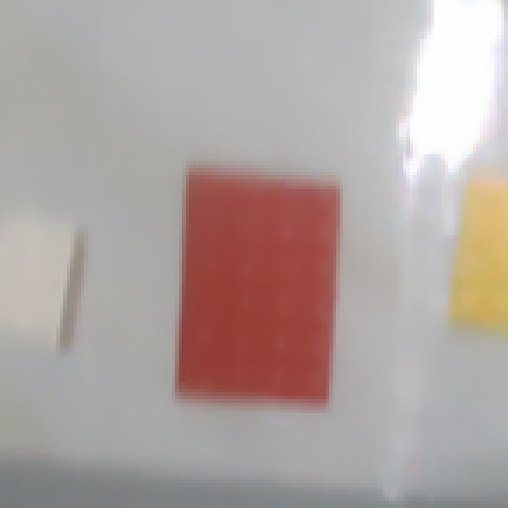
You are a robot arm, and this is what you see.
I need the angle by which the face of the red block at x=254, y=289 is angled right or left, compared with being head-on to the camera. 12° left
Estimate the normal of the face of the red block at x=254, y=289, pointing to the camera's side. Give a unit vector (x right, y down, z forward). x=-0.20, y=-0.02, z=-0.98
